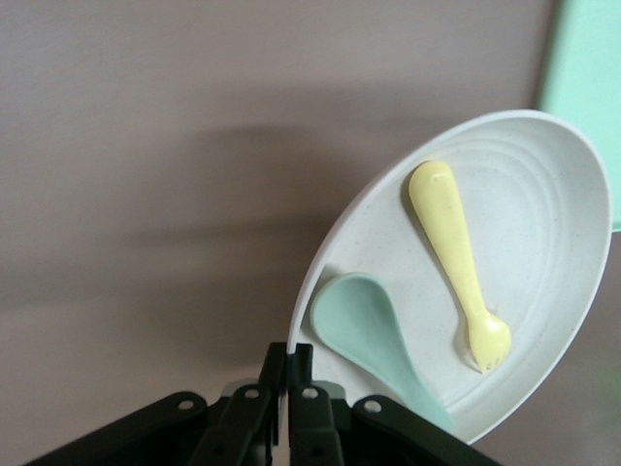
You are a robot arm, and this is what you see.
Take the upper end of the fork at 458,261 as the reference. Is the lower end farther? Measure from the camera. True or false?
True.
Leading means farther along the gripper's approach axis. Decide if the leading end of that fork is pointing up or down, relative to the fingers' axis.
Down.
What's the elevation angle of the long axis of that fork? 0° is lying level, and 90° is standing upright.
2 deg.
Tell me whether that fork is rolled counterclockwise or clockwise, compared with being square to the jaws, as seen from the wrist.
Counterclockwise.
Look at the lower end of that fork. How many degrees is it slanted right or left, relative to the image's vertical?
21 deg right.
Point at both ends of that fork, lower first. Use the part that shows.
499,370 and 420,163
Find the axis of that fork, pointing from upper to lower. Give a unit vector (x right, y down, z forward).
[0.47, 0.74, 0.48]
